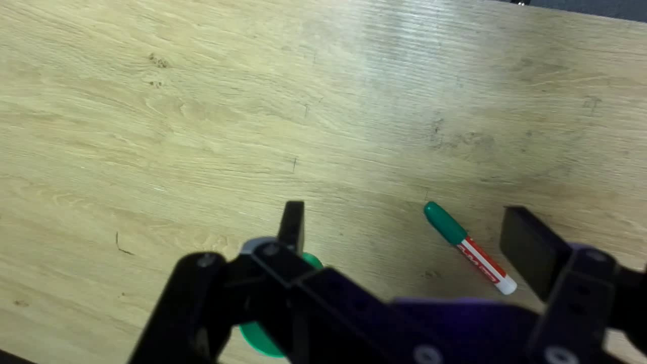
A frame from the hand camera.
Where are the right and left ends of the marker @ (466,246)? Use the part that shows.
(513,292) and (424,204)
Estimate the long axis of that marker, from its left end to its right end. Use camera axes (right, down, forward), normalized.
[0.71, 0.70, 0.01]
